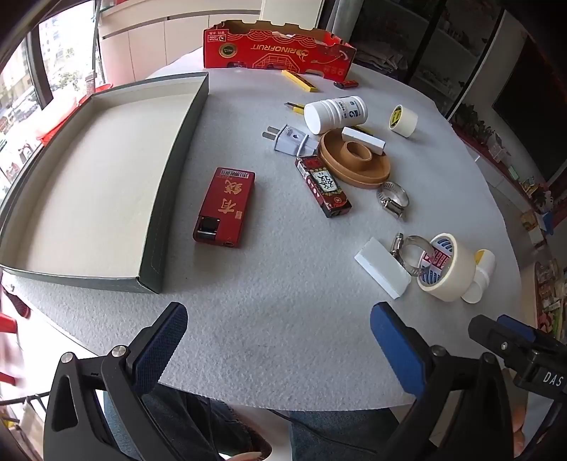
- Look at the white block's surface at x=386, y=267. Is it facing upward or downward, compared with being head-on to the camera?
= up
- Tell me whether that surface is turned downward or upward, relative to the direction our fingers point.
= up
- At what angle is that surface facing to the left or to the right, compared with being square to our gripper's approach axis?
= 9° right
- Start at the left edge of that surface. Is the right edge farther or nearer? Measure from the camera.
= farther
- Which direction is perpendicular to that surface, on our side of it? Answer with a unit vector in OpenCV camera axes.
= [0.16, -0.48, -0.86]
